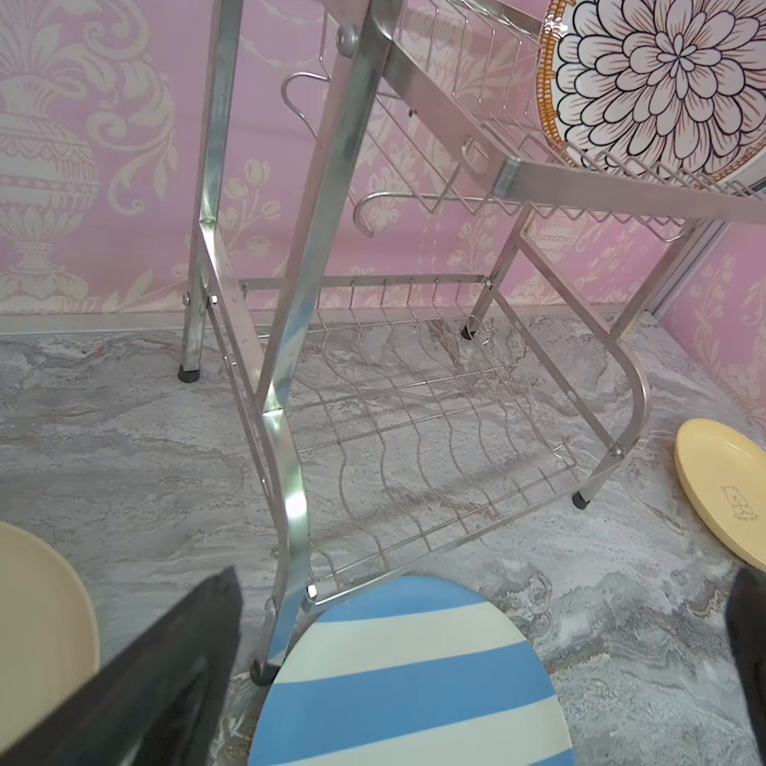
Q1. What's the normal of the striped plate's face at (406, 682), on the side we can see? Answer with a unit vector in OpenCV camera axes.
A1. [0.29, -0.62, -0.73]

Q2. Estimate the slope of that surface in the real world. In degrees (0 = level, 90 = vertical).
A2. 3°

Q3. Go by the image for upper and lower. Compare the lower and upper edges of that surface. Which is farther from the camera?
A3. Upper

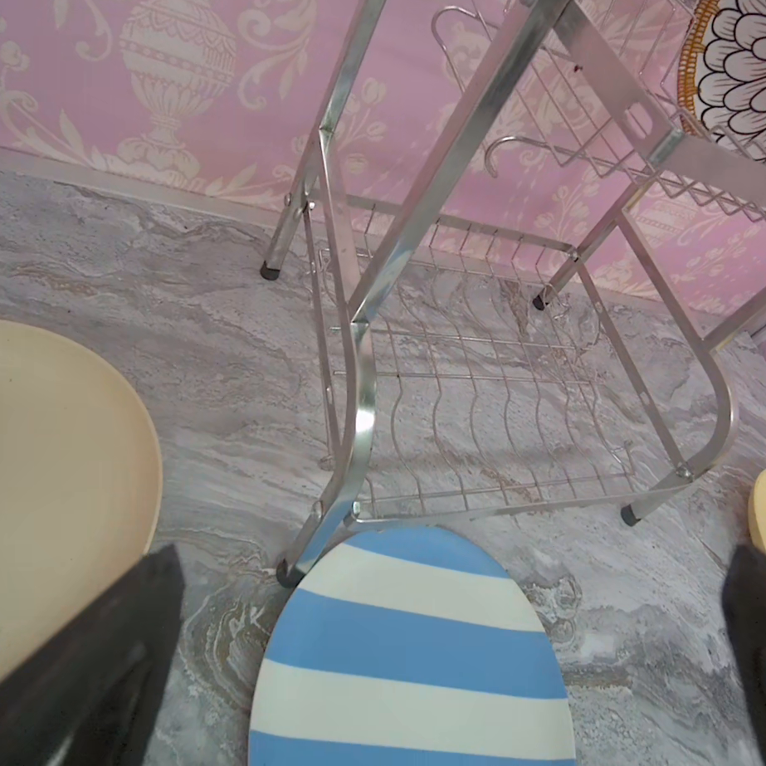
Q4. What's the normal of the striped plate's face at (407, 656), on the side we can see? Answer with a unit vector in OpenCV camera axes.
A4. [0.39, -0.48, -0.79]

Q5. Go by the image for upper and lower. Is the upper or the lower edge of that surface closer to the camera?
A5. Lower

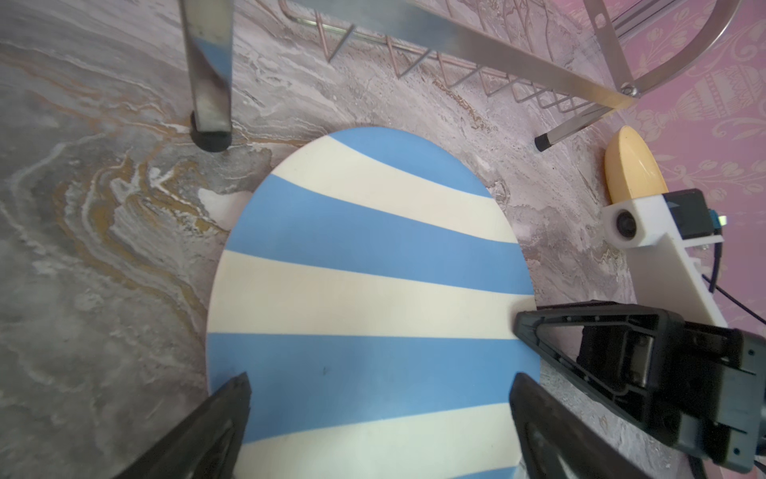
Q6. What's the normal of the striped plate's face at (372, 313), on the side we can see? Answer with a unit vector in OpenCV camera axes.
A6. [0.51, -0.22, -0.83]

